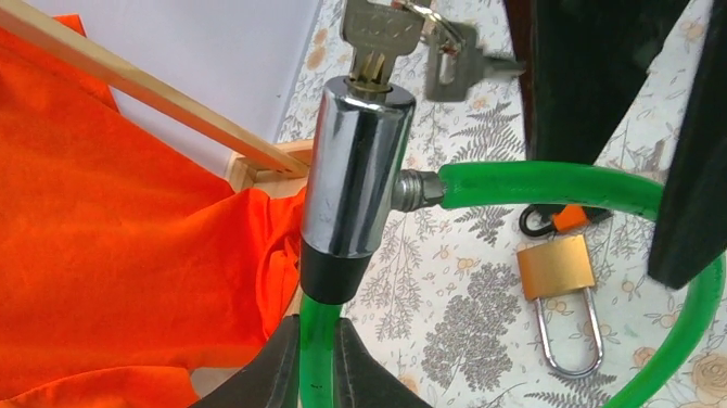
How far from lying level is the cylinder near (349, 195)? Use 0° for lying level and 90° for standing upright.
33°
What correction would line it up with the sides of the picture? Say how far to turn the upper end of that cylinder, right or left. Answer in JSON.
{"turn": "left", "degrees": 12}
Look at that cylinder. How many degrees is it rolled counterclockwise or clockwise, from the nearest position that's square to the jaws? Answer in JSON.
{"direction": "clockwise", "degrees": 8}
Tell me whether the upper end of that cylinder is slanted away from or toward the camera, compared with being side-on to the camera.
toward
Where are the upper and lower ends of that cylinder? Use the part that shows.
(373, 80) and (326, 303)
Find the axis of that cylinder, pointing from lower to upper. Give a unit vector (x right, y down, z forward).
(0.19, -0.84, -0.51)
